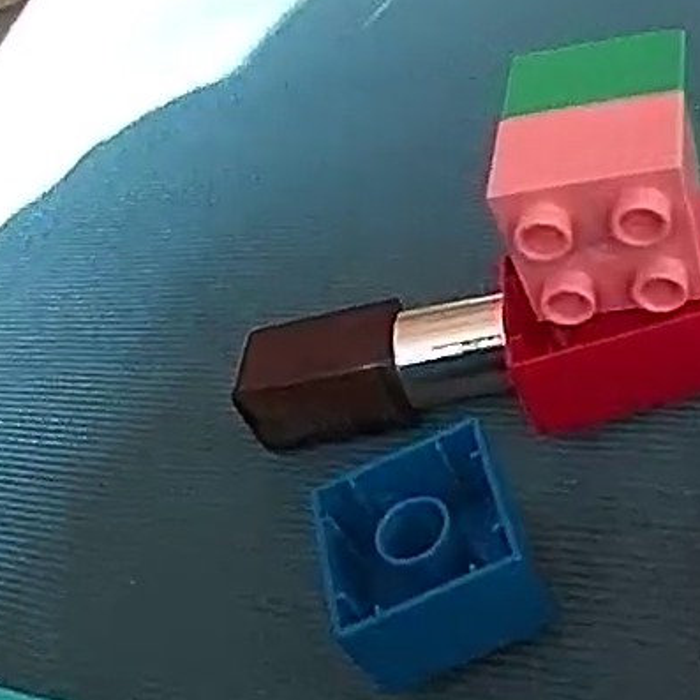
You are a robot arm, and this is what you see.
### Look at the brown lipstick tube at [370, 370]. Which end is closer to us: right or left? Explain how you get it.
Ends: right [509, 341]; left [233, 401]
Axis, left to right (right, down, forward): (0.92, -0.19, -0.33)
Result: The right end.

